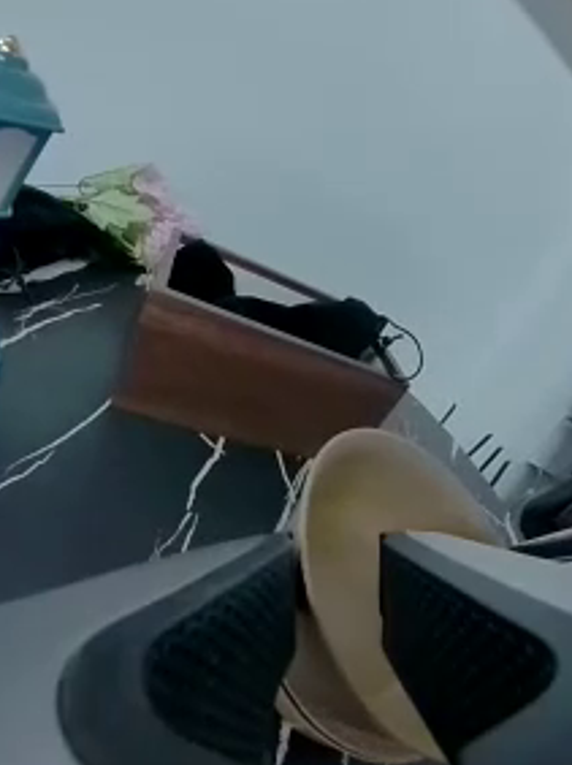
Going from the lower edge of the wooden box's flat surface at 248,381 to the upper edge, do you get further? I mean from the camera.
No
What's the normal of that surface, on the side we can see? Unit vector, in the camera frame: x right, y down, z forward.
x=0.15, y=0.61, z=-0.78
